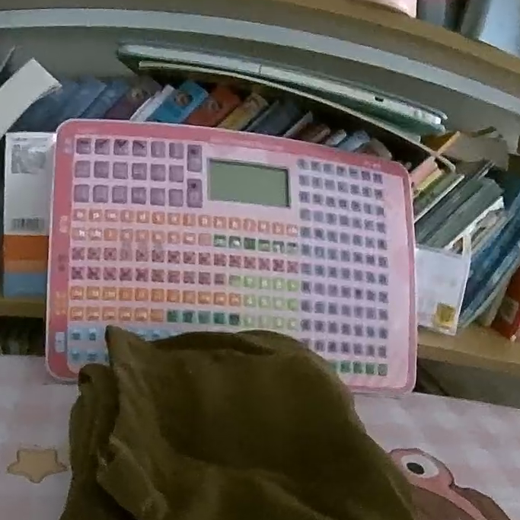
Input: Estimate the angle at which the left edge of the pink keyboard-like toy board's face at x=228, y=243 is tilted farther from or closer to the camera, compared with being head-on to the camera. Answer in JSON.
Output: {"direction": "closer", "degrees": 15}
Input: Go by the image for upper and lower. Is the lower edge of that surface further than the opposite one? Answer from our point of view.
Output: No
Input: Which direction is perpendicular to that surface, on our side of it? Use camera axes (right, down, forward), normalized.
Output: (0.31, -0.21, -0.93)
